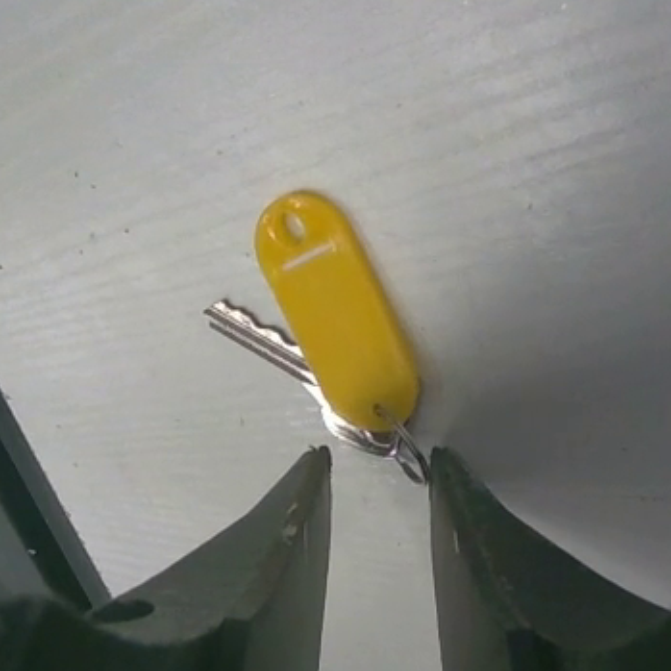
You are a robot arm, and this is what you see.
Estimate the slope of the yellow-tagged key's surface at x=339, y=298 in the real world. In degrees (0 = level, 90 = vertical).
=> 8 degrees.
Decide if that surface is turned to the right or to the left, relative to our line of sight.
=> To the left.
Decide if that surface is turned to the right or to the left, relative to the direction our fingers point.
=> To the left.
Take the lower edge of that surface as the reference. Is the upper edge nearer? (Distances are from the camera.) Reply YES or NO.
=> YES
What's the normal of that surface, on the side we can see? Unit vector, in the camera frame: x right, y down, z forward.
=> [-0.44, 0.37, -0.82]
